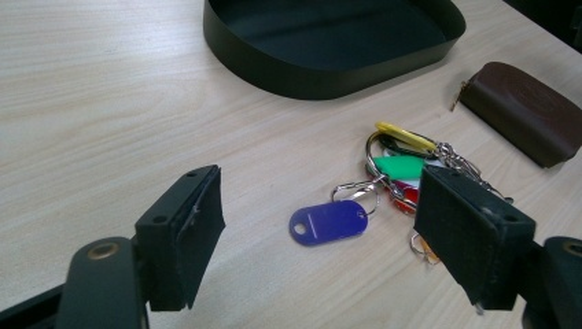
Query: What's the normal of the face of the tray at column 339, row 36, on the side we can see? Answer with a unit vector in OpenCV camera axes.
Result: (0.27, -0.53, -0.80)
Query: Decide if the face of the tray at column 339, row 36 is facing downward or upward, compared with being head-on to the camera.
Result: upward
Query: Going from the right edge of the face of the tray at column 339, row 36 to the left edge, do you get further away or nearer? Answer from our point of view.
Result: nearer
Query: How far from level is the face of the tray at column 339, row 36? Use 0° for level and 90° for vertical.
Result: 1 degree
